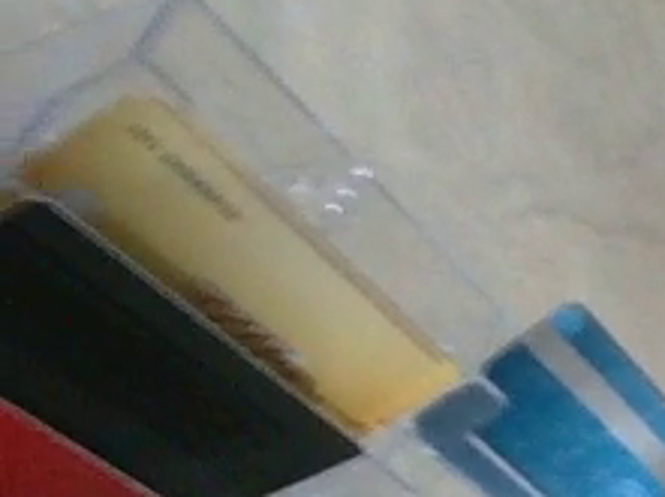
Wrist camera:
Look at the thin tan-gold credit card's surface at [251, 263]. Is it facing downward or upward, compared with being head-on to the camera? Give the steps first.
Normal (right, down, forward): [0.14, 0.46, -0.88]
Result: downward
